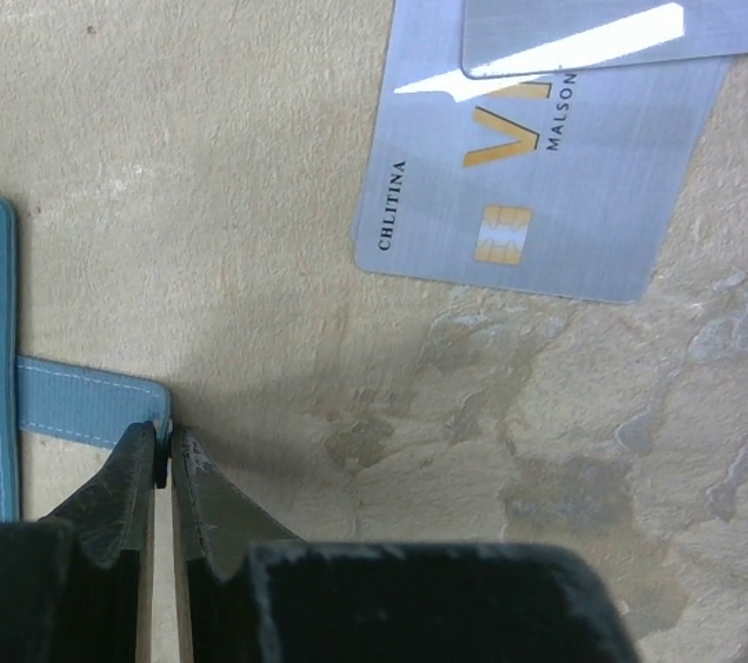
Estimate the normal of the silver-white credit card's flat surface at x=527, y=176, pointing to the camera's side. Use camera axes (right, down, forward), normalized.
x=0.02, y=0.26, z=-0.96
